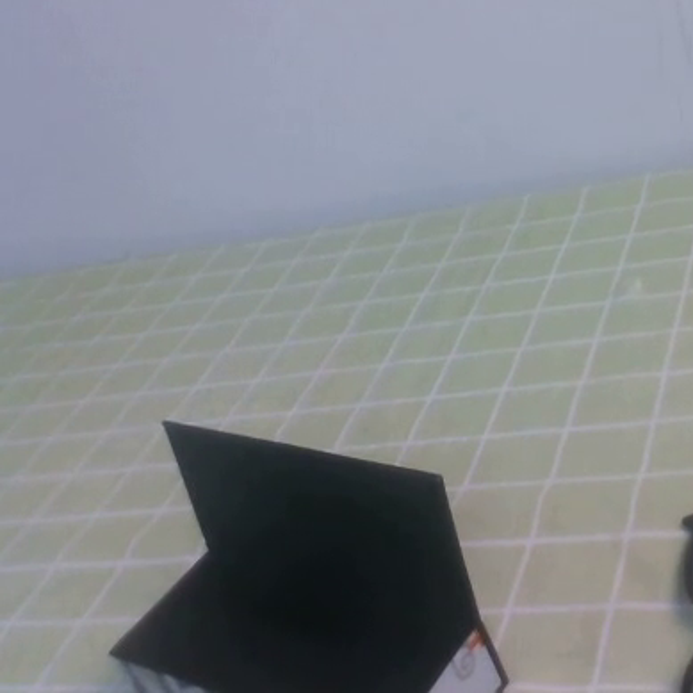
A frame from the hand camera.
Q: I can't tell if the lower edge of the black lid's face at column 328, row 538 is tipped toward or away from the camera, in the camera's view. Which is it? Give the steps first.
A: Normal (right, down, forward): x=-0.61, y=0.47, z=-0.63
Result: Away
